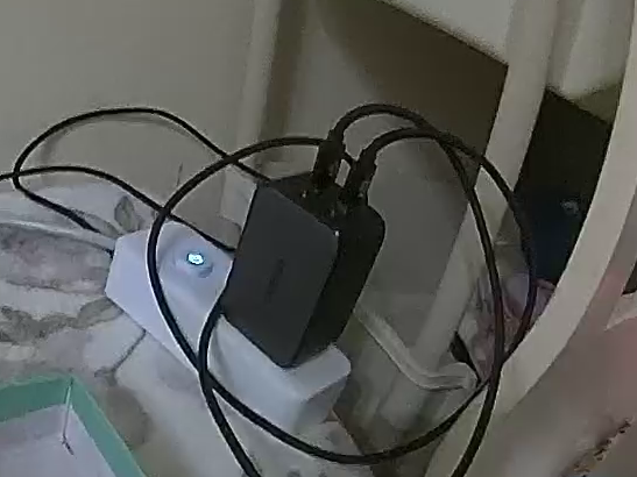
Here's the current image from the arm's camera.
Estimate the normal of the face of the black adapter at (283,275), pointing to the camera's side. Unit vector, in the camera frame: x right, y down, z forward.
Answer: [-0.50, 0.24, -0.83]
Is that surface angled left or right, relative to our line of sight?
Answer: left
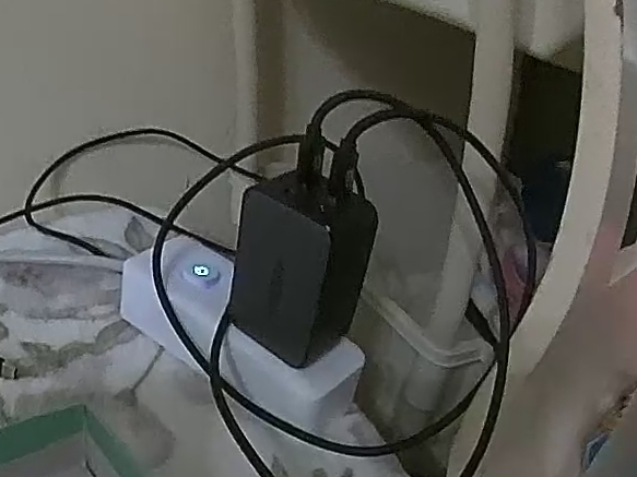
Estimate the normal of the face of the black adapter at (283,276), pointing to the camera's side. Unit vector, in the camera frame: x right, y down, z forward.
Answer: [-0.49, 0.31, -0.81]
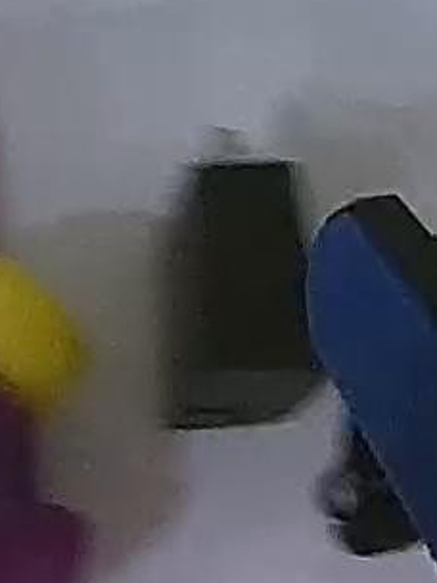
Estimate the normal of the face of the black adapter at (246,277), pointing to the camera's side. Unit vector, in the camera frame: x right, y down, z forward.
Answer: [0.21, -0.41, -0.88]
